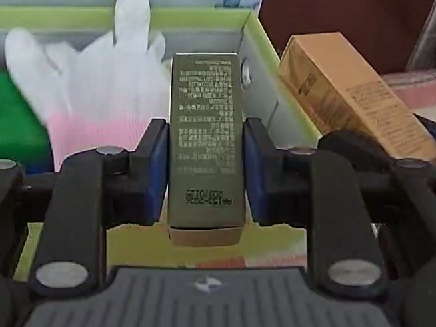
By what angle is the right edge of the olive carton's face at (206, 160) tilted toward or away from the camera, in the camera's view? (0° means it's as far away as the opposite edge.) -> Away by 2°
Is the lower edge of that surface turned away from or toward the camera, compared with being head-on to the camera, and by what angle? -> Toward by 23°
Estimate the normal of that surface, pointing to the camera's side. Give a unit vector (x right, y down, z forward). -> [0.06, -0.38, -0.92]
